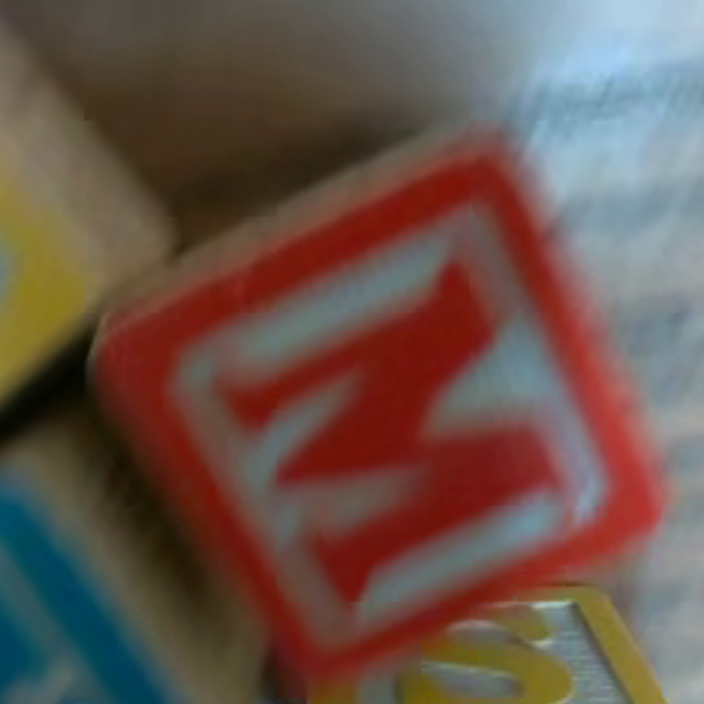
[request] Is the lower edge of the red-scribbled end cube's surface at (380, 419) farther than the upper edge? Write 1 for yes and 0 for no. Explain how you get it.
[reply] Normal (right, down, forward): (-0.01, 0.19, -0.98)
Result: 1
